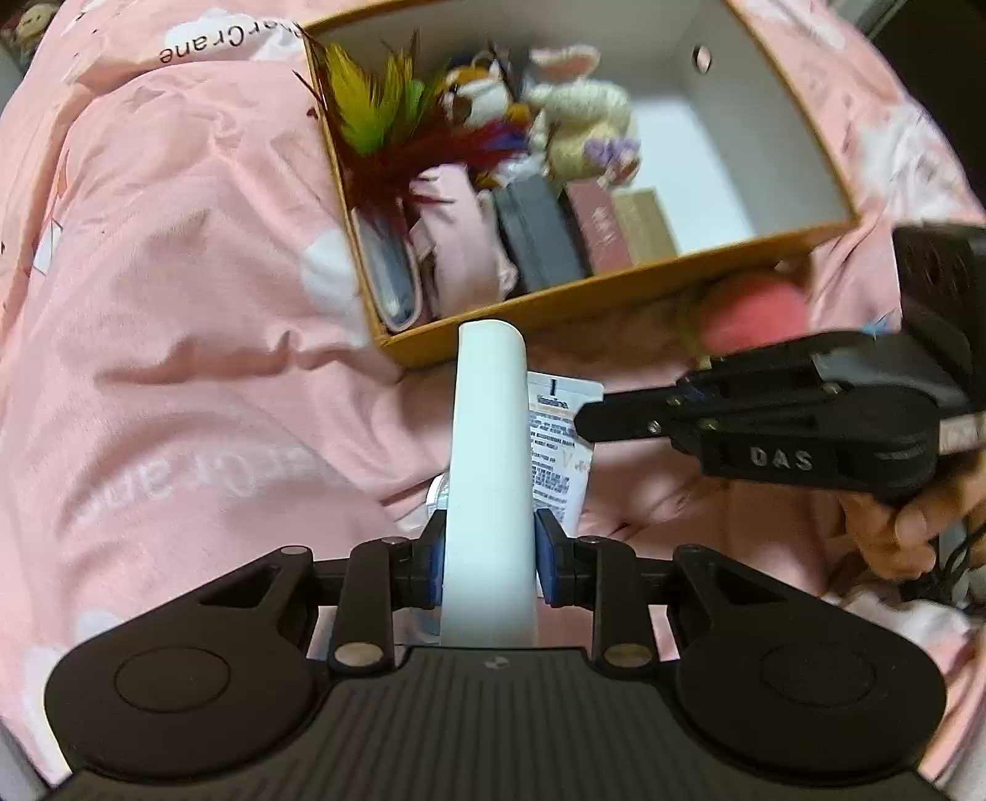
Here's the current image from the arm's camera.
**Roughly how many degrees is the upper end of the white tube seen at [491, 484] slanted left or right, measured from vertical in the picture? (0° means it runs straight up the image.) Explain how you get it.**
Ends: upper [494, 320]; lower [489, 647]
Result: 1° right

